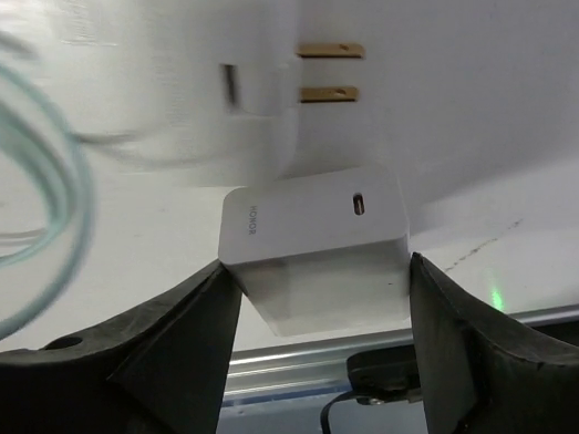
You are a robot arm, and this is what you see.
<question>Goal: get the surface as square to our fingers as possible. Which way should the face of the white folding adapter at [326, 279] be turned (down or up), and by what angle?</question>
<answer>turn it up by 2°</answer>
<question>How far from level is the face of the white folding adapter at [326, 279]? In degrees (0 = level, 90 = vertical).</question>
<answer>3°</answer>
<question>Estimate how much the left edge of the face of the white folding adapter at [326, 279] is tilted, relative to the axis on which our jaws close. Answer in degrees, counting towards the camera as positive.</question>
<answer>6</answer>
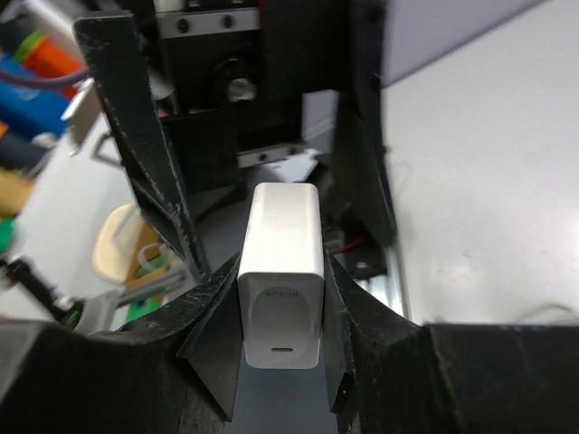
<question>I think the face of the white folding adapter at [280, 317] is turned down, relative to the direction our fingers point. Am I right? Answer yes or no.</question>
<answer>no</answer>
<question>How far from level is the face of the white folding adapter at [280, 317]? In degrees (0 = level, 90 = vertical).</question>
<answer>73°</answer>
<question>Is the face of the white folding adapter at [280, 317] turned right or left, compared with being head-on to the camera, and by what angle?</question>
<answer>left by 2°</answer>
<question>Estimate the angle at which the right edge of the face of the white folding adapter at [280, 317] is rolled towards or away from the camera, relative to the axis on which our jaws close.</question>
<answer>away by 1°</answer>
